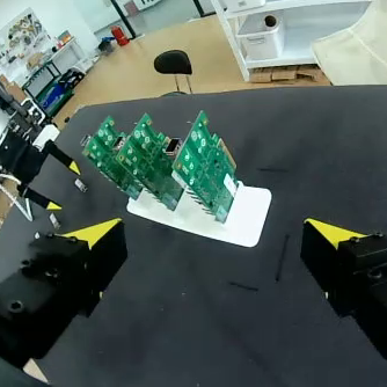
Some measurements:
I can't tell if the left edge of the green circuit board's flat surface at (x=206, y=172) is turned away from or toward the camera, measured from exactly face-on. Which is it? toward
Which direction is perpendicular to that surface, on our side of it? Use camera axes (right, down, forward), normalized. x=0.80, y=0.18, z=-0.57
